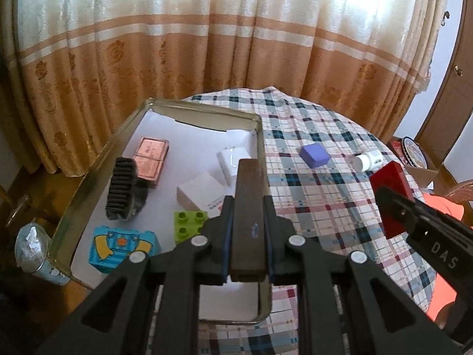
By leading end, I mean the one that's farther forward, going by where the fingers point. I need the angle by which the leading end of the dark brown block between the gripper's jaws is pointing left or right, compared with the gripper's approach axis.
1 degree right
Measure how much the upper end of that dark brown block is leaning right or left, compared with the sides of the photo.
1 degree right
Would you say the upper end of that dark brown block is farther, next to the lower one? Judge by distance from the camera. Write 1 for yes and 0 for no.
1
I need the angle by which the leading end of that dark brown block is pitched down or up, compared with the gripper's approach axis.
11 degrees up
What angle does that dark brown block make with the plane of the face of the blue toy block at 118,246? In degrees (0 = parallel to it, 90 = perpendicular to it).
12 degrees
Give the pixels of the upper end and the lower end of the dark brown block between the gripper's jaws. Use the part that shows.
249,159 and 247,282
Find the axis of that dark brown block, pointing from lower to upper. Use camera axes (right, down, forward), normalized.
[0.06, -0.56, 0.83]
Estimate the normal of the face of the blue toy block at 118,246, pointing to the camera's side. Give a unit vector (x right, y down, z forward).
[0.17, -0.67, -0.72]
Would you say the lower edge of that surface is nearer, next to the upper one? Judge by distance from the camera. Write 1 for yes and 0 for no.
1
